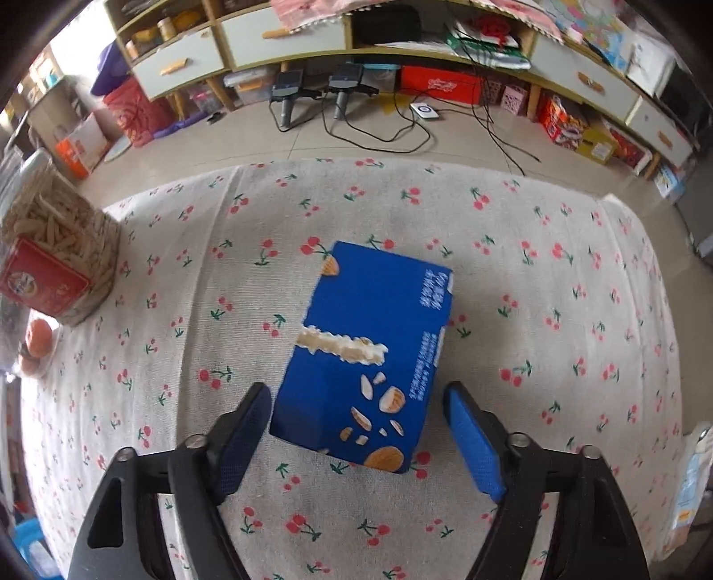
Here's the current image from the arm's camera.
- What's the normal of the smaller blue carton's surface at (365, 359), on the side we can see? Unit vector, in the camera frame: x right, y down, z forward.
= (-0.08, -0.36, -0.93)
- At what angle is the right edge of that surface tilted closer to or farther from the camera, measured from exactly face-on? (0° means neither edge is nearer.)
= Closer by 2 degrees
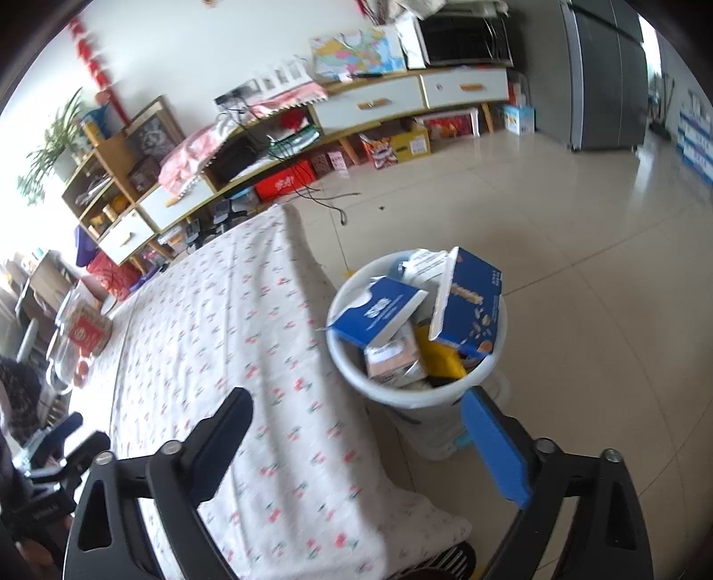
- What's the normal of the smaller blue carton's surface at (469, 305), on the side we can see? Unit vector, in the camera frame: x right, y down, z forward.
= (0.22, -0.35, -0.91)
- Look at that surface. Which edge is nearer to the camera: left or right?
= Left
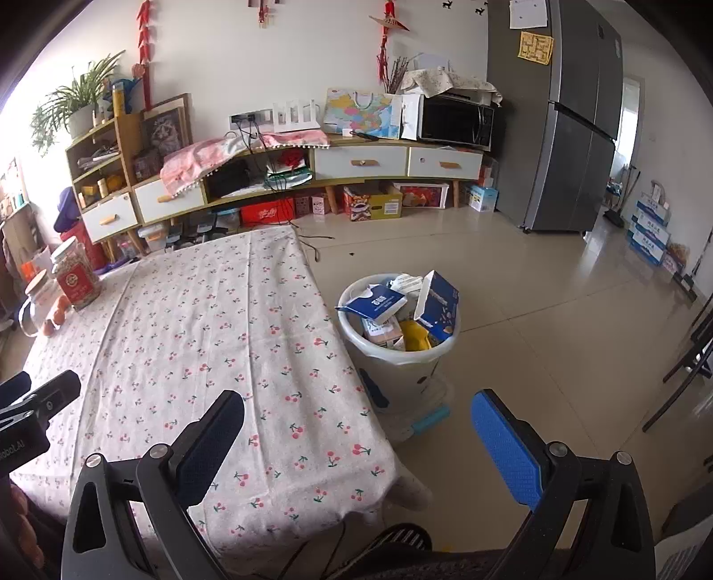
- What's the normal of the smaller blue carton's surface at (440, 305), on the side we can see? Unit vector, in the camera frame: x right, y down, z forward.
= (0.50, -0.46, -0.74)
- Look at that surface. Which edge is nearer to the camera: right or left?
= Left
